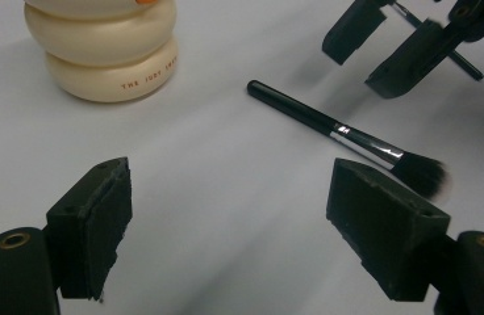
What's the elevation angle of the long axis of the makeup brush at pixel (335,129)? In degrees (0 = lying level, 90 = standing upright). 0 deg
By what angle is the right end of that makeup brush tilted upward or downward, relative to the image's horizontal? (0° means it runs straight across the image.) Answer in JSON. {"direction": "down", "degrees": 27}
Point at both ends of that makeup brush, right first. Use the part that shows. (445,186) and (247,84)
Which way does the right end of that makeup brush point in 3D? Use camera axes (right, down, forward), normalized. x=0.82, y=0.51, z=-0.24
